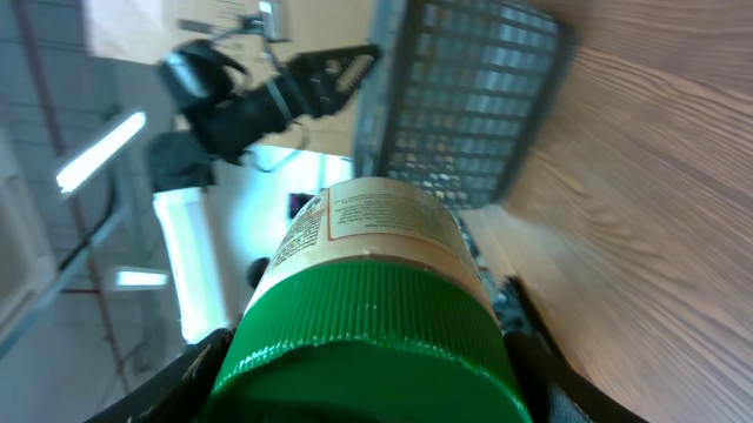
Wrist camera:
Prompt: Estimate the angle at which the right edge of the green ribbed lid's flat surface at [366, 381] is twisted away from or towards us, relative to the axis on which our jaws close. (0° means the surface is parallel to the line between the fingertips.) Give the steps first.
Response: Normal (right, down, forward): (0.02, 0.46, -0.89)
Line between the fingertips: (1.00, 0.01, 0.00)
Result: 1 degree away from us.

